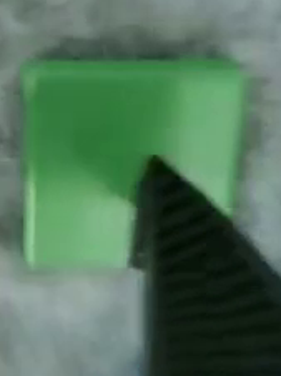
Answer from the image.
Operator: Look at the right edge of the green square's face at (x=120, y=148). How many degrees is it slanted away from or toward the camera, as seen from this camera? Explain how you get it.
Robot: Normal (right, down, forward): x=0.14, y=0.38, z=-0.91
Result: Away by 7 deg.
